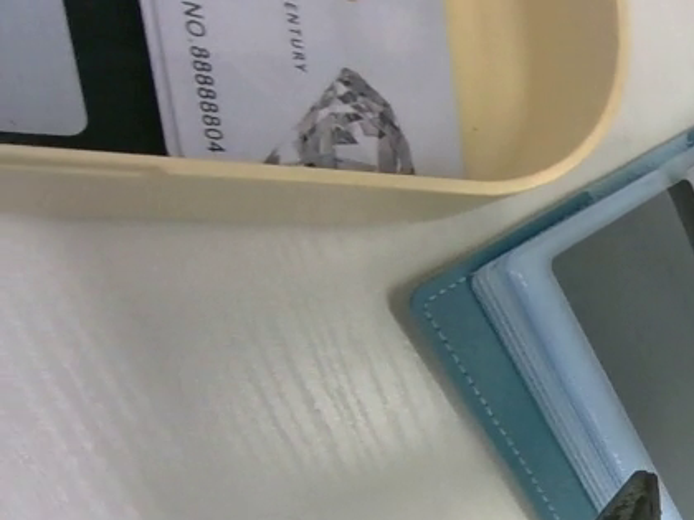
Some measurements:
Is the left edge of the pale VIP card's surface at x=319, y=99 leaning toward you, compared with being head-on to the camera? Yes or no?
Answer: Yes
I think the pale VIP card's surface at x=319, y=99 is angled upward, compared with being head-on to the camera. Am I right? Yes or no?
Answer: Yes
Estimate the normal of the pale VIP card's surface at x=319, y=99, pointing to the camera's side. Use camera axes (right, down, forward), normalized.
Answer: (0.40, -0.14, -0.91)
